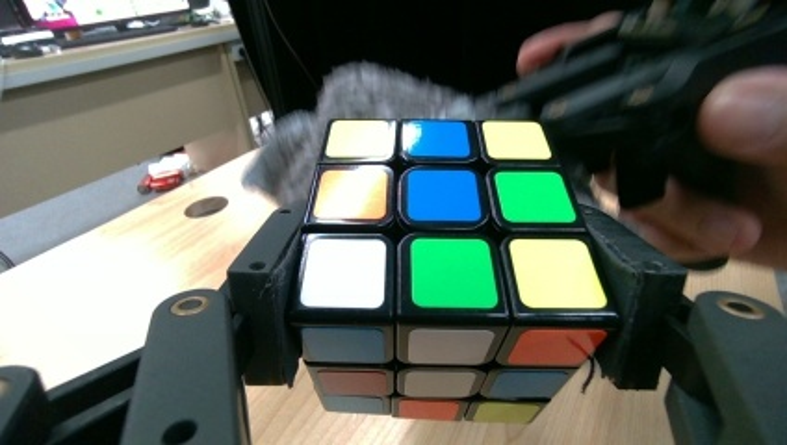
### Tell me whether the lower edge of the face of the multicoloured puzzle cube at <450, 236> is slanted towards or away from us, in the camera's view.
towards

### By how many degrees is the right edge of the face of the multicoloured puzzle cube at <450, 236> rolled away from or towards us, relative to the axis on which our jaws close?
2° towards

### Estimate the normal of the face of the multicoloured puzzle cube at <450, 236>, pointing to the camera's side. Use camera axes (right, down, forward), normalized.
[-0.03, -0.60, -0.80]

